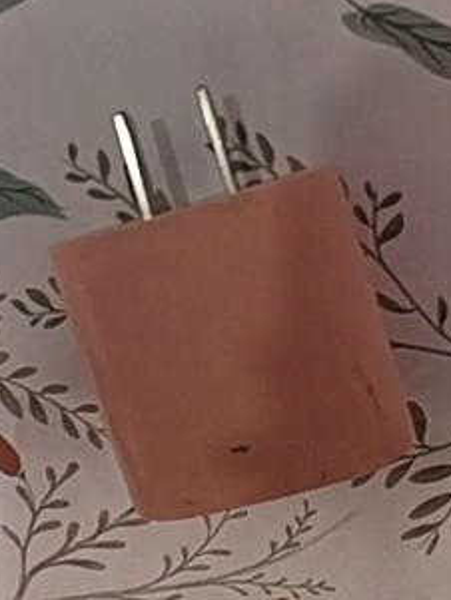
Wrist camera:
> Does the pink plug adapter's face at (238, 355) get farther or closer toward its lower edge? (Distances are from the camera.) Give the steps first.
Normal (right, down, forward): [-0.03, 0.17, -0.99]
Result: farther
